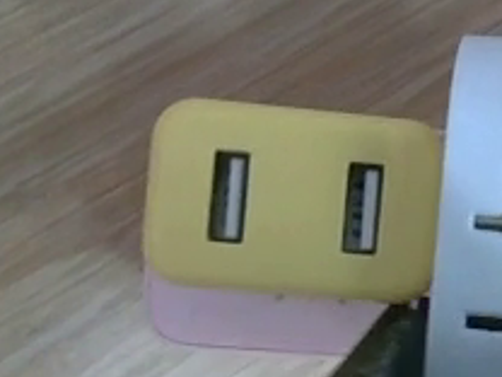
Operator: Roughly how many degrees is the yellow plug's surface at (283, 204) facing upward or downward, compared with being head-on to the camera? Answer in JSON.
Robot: {"direction": "down", "degrees": 2}
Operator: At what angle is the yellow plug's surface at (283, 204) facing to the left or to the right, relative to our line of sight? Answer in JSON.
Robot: {"direction": "left", "degrees": 6}
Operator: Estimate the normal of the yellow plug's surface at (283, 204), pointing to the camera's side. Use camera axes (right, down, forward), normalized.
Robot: x=-0.14, y=0.01, z=-0.99
